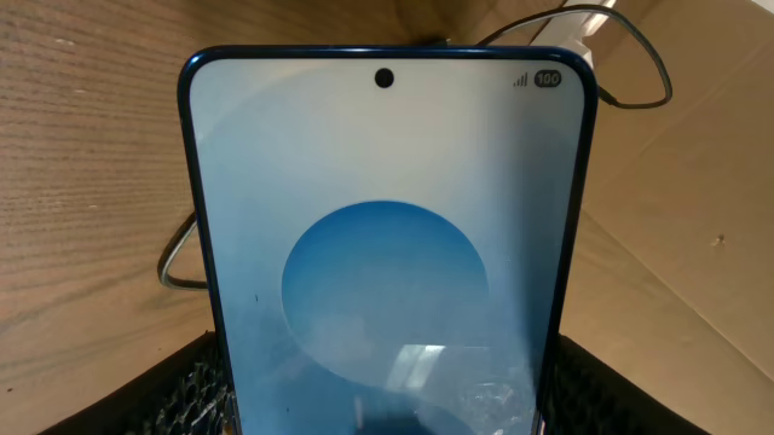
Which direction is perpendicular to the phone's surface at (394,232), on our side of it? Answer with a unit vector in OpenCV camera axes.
(-0.03, 0.30, -0.95)
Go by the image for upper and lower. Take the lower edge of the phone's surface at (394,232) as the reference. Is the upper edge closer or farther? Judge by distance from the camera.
closer
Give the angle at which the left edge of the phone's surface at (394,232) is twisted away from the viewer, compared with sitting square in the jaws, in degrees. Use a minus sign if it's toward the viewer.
1
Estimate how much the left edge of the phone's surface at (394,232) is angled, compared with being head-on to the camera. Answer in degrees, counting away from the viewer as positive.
1
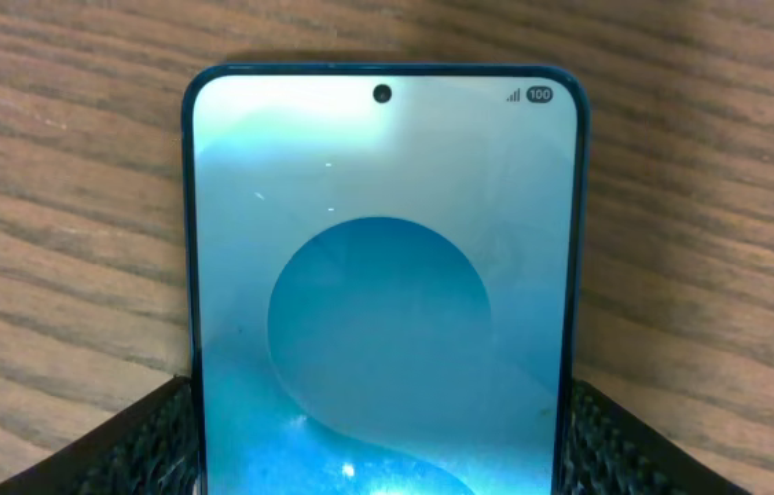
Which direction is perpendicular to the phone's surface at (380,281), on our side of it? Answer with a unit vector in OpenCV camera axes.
(0.01, 0.13, -0.99)
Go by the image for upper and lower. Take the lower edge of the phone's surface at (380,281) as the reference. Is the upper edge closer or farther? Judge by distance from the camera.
closer
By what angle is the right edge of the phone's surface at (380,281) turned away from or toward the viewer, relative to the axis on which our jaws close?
0 degrees
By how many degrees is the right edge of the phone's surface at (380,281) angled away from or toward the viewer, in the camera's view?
0 degrees
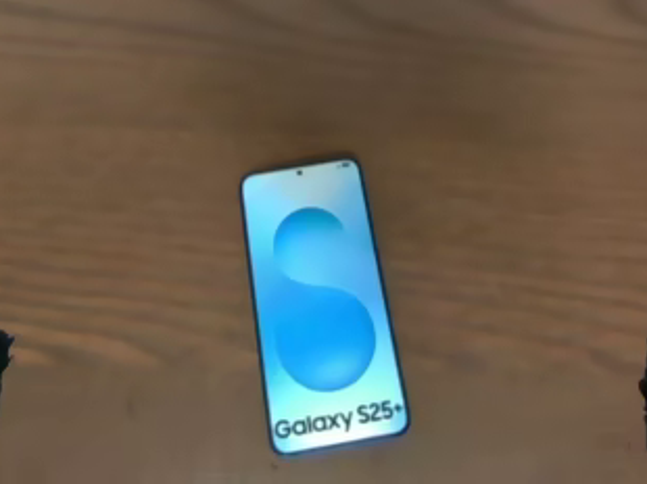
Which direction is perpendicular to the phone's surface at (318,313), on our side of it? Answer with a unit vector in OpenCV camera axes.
(-0.02, -0.21, -0.98)
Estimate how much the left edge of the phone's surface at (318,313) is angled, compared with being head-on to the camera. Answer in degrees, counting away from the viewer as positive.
2
